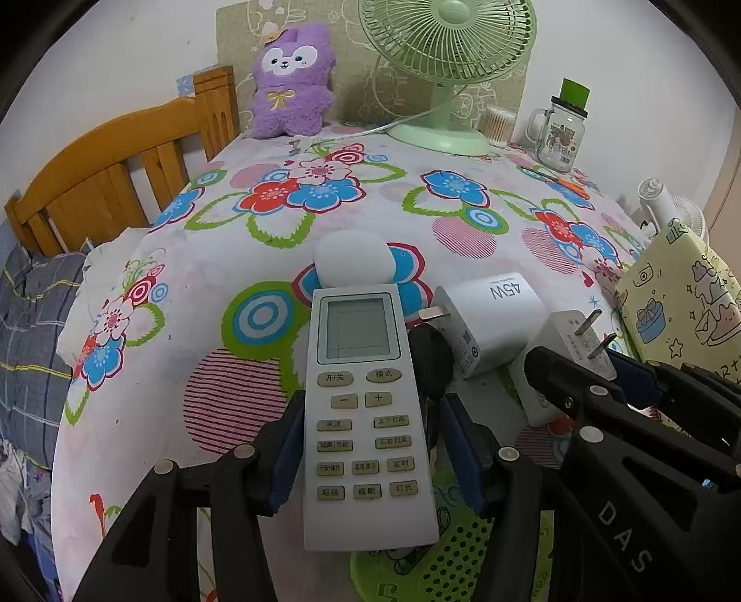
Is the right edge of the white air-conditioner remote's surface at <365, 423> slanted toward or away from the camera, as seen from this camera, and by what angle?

Toward by 3 deg

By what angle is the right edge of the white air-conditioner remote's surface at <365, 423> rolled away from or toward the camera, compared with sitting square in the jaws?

Toward by 2 deg

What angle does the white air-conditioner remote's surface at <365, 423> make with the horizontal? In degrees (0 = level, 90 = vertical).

7 deg

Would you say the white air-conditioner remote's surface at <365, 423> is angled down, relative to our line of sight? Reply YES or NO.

NO

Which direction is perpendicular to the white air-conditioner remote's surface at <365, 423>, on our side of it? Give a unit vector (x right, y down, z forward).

[-0.04, -0.72, -0.69]

